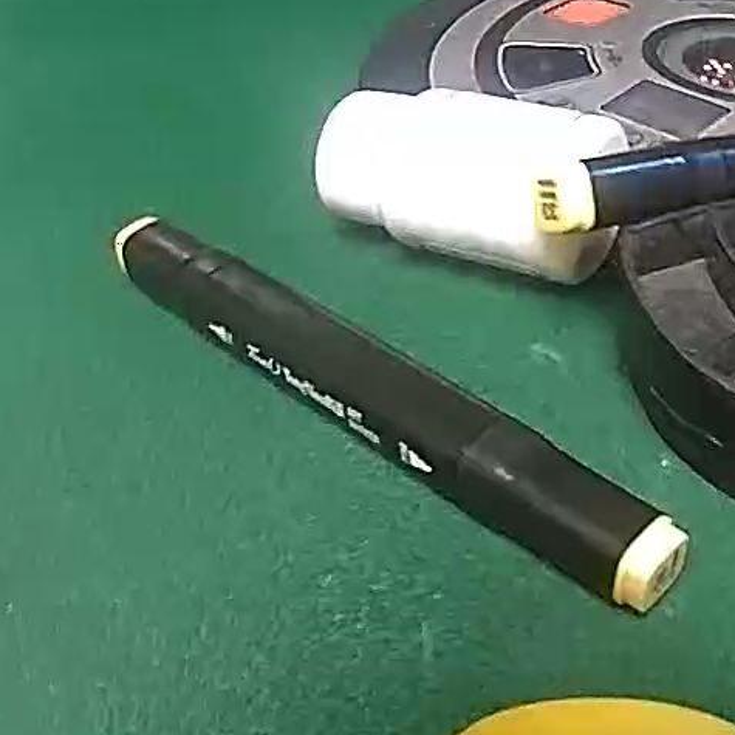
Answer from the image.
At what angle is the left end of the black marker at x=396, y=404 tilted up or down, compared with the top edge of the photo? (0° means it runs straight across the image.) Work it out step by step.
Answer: Ends: left x=120, y=229; right x=672, y=582
Result: 33 degrees up
